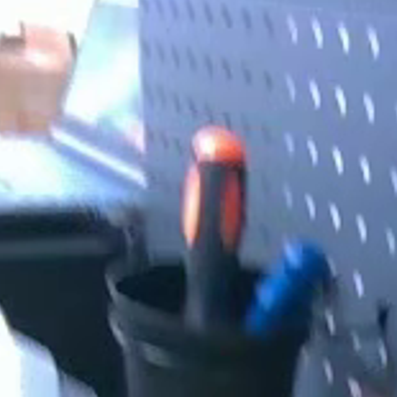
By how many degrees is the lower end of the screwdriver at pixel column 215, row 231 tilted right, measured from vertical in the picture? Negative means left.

-2

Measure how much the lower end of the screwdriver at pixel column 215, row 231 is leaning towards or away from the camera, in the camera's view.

Towards the camera by 6°

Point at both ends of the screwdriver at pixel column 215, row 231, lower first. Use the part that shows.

column 211, row 330 and column 220, row 127

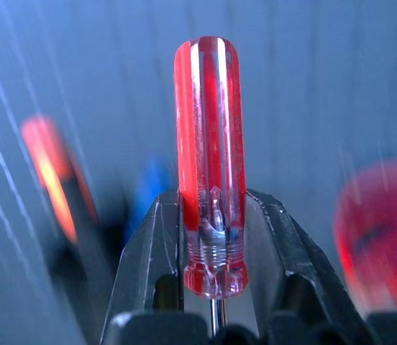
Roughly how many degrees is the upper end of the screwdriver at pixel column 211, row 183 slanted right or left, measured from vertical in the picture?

Left by 4°

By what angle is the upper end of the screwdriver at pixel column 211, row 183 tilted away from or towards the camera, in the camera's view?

Towards the camera by 7°

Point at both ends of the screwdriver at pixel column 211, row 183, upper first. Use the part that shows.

column 202, row 37 and column 220, row 335

